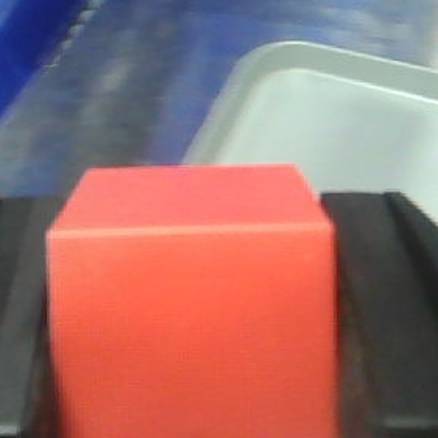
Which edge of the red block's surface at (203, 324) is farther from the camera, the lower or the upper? lower
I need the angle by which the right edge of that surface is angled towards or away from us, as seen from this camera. away by 9°
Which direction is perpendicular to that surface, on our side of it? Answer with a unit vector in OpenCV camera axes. (0.17, 0.29, -0.94)
